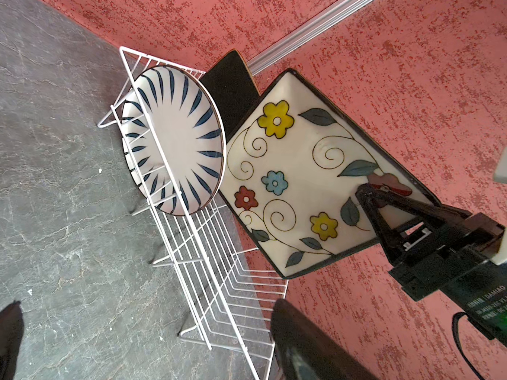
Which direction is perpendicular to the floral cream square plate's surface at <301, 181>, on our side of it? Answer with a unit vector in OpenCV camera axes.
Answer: x=-0.44, y=0.20, z=-0.87
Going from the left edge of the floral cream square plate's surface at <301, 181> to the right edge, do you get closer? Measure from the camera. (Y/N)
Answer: Y
